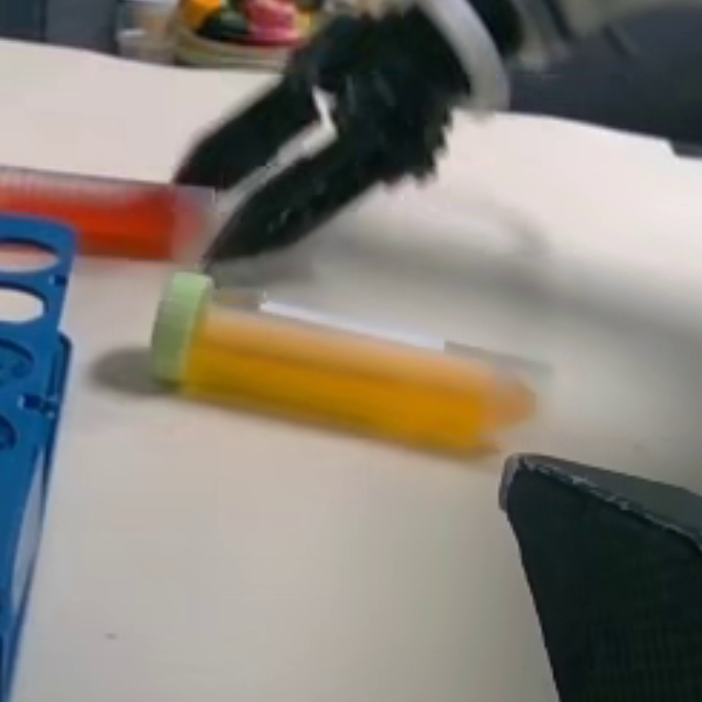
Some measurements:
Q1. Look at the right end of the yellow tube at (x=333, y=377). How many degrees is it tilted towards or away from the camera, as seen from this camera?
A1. 1 degree away from the camera.

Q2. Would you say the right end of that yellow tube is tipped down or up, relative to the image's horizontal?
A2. Down.

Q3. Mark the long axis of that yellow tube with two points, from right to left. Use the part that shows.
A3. (x=528, y=422) and (x=152, y=336)

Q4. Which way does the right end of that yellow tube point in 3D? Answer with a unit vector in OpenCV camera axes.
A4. x=0.97, y=0.23, z=0.02

